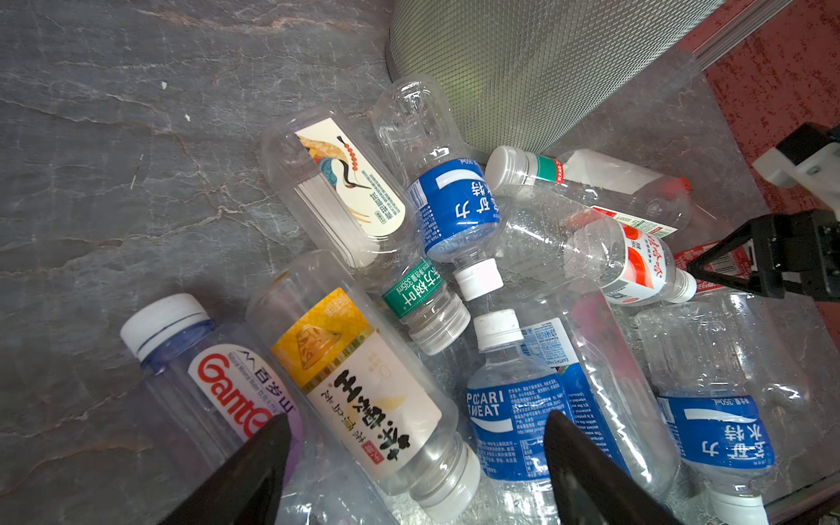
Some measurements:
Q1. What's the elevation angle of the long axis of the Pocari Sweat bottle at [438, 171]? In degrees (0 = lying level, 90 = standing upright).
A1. 2°

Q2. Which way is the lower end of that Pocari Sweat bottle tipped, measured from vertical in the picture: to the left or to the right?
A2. right

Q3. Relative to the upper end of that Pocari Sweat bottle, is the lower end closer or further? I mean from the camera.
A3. closer

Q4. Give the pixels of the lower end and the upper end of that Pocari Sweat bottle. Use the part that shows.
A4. [473, 251] and [397, 80]

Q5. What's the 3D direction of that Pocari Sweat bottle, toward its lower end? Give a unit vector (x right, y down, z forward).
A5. (0.38, 0.90, -0.22)

